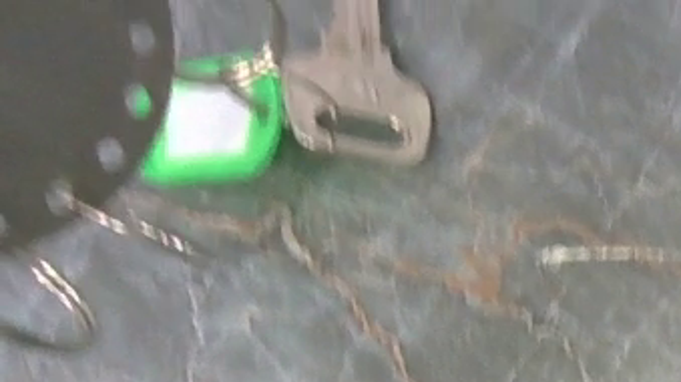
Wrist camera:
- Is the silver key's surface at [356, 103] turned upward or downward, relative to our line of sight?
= Up.
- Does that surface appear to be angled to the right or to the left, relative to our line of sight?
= Left.
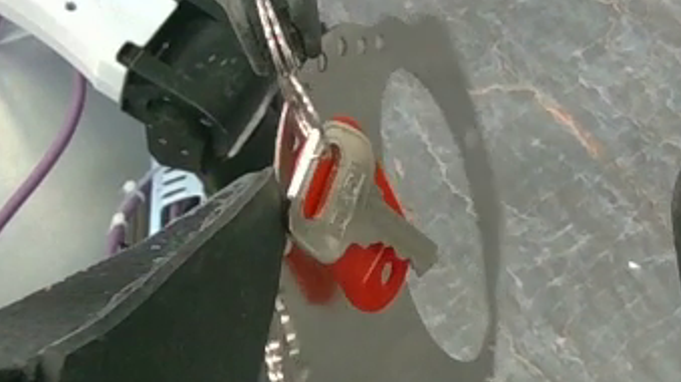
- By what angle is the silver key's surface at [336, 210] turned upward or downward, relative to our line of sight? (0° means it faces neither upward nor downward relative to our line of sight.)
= 35 degrees down.
